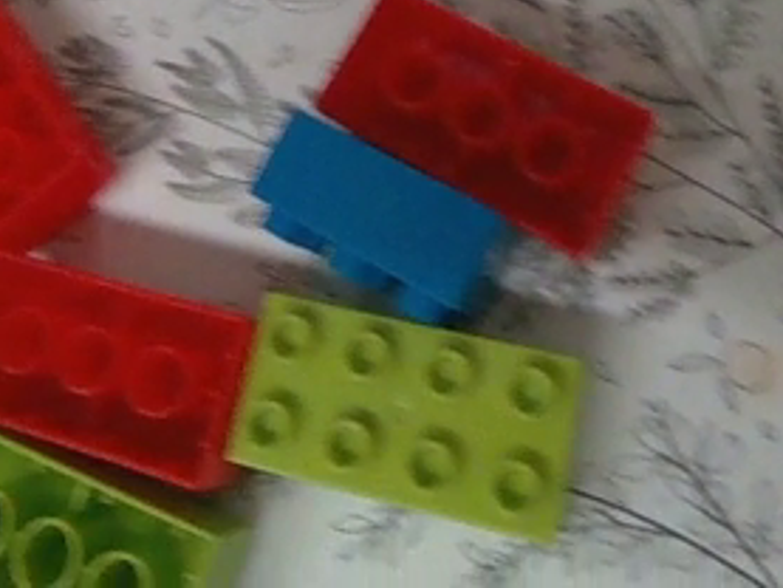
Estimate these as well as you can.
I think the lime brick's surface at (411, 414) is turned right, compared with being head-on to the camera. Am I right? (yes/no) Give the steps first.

Normal (right, down, forward): [-0.23, -0.09, -0.97]
Result: no

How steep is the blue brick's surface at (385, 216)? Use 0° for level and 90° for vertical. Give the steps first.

Normal (right, down, forward): [-0.24, -0.08, -0.97]
Up: [-0.24, -0.09, -0.97]
Result: 1 deg

